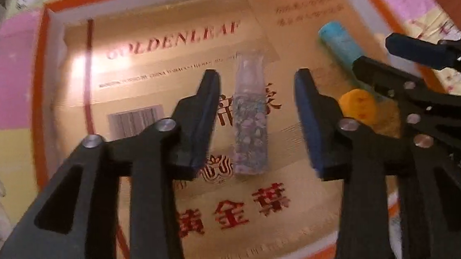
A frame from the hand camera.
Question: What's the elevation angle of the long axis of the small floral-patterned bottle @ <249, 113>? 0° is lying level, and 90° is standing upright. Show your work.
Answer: Ends: upper <248, 51>; lower <251, 175>
Axis, lower to upper (right, down, forward): (0.01, -0.98, 0.18)
Up: (0.04, -0.27, -0.96)
Result: 5 deg

